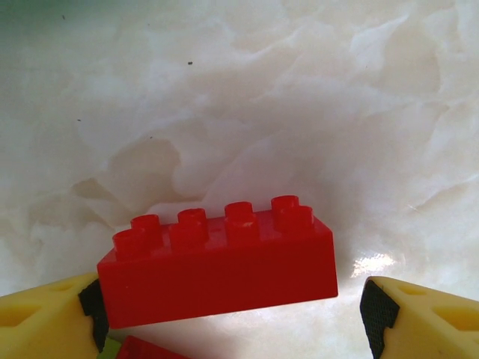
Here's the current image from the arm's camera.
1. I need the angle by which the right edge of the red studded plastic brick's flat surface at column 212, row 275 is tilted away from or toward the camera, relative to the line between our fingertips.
Away from the camera by 2 degrees.
